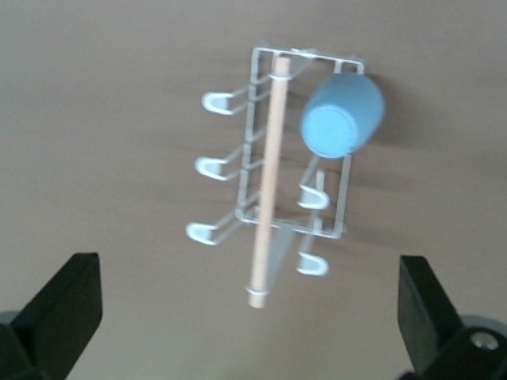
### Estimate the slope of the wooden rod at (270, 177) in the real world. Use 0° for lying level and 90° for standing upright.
0°.

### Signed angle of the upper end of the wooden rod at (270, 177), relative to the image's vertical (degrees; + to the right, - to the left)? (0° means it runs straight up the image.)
6

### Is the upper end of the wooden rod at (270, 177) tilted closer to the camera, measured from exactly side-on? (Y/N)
Y

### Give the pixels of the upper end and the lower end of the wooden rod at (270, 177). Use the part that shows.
(282, 56) and (256, 307)

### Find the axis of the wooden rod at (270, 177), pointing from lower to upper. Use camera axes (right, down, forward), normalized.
x=0.09, y=-0.92, z=-0.37

